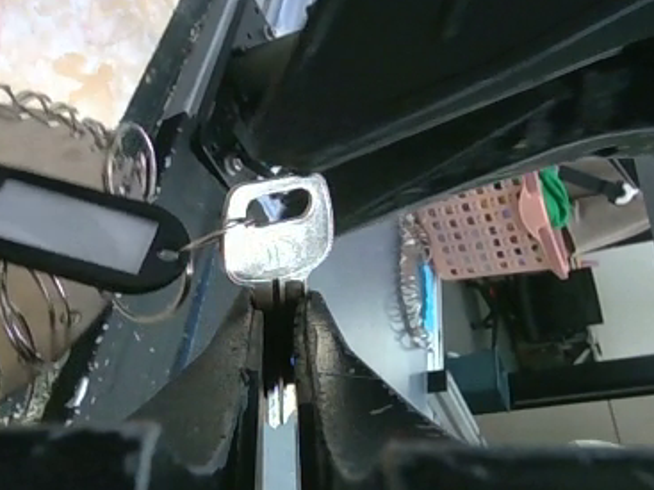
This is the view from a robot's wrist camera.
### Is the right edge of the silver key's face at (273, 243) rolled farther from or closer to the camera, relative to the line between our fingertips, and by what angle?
6 deg farther

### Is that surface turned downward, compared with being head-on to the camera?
yes

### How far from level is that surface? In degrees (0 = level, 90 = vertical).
64 deg

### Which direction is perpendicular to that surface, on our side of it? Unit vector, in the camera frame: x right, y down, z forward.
[0.15, 0.14, -0.98]

